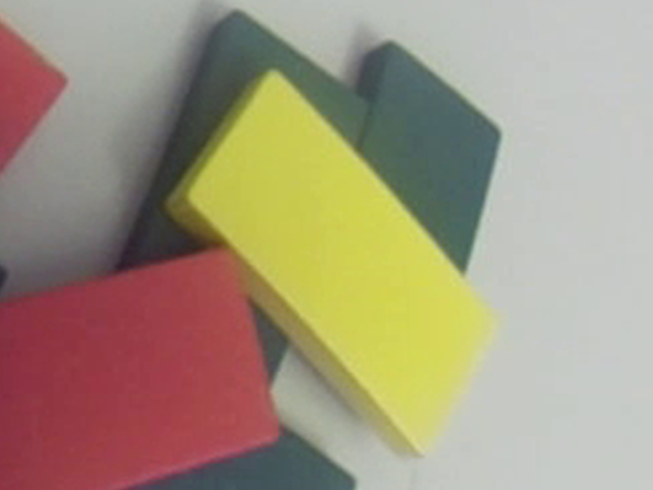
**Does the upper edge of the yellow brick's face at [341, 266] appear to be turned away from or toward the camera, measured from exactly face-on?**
Away.

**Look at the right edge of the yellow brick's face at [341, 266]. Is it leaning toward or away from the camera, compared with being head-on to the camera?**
Away.

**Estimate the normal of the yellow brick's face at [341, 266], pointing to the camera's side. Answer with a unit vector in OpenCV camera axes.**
x=0.55, y=-0.18, z=-0.82

